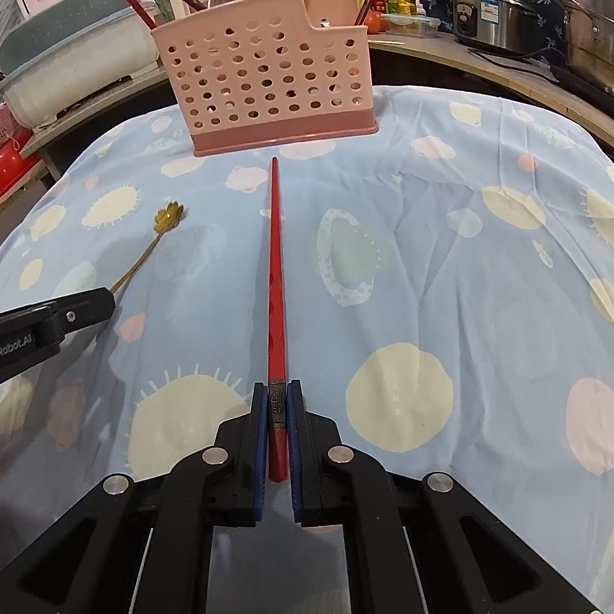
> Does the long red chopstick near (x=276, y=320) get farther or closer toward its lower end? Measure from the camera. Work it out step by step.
Ends: lower (x=278, y=482); upper (x=274, y=157)
Axis, upper to lower (right, down, forward): [0.07, 0.76, -0.64]
Result: closer
